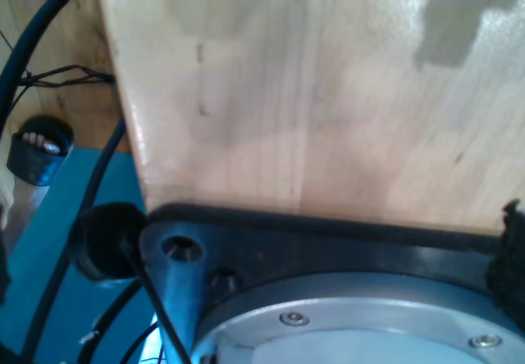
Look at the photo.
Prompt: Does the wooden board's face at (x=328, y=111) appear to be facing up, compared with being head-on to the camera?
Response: Nope.

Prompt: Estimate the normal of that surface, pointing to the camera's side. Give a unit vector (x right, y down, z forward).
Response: [-0.12, 0.68, -0.72]

